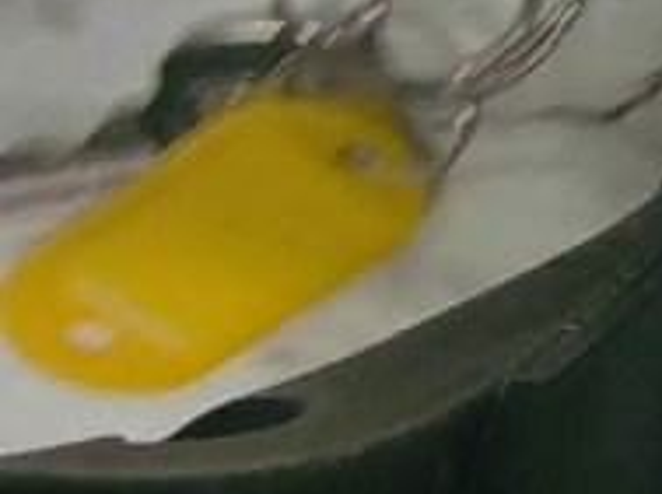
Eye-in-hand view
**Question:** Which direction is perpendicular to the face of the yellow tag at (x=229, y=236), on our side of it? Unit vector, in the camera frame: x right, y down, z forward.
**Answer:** (-0.28, 0.60, -0.75)

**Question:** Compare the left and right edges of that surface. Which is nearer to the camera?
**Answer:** The right edge.

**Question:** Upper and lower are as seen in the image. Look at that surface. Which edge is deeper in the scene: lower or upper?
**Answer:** The lower edge.

